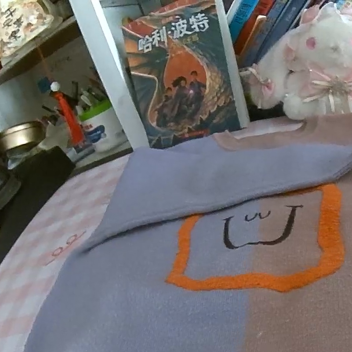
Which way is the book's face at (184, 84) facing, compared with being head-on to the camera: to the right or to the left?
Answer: Left.
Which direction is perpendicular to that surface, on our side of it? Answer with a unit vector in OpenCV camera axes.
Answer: [-0.52, 0.31, -0.80]
